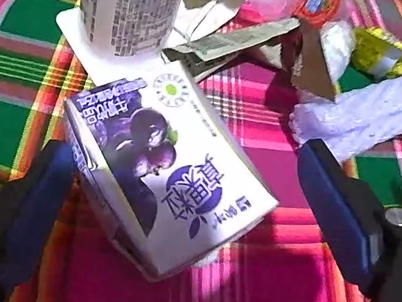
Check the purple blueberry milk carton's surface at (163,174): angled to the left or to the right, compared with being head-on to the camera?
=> Right
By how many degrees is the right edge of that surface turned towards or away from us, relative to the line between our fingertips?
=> 12 degrees away
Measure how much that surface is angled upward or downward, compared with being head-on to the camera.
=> 21 degrees up
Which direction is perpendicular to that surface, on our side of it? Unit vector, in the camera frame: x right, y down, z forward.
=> [0.26, -0.42, -0.87]
